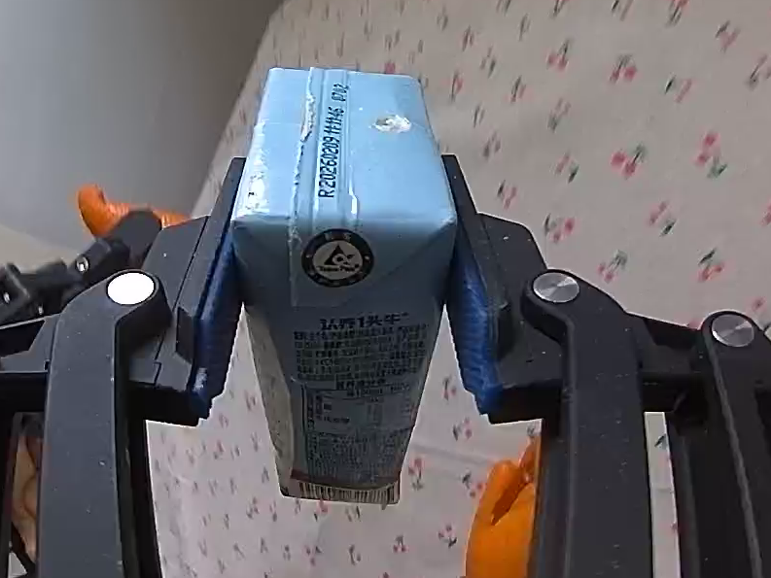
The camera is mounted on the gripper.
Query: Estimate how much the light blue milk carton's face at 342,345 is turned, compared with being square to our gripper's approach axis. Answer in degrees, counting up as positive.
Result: -6
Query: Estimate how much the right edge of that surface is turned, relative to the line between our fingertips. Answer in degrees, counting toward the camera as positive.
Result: -2
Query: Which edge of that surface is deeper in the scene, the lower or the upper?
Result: The lower edge.
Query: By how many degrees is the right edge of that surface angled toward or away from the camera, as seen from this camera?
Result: Away from the camera by 2 degrees.
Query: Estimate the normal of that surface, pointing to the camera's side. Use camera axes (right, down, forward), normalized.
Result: [0.08, 0.71, -0.70]
